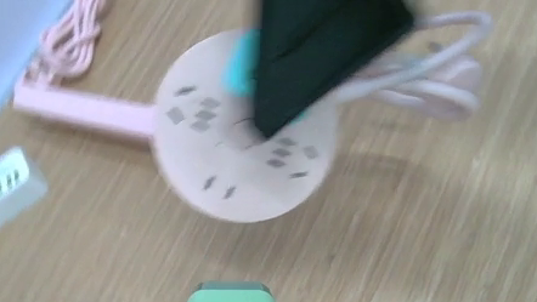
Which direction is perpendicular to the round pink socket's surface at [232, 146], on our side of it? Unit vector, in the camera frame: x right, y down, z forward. x=0.03, y=0.15, z=-0.99
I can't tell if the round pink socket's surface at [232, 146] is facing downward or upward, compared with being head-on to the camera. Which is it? down
